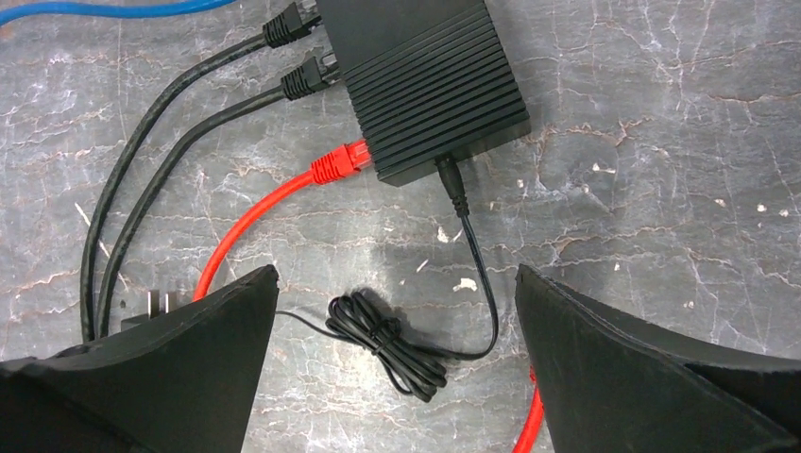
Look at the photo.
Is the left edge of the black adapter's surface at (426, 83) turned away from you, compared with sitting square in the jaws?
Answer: Yes
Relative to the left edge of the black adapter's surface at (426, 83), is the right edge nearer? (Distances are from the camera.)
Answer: Yes
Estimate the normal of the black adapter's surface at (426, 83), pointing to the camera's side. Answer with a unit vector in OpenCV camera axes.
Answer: (-0.30, 0.02, -0.96)
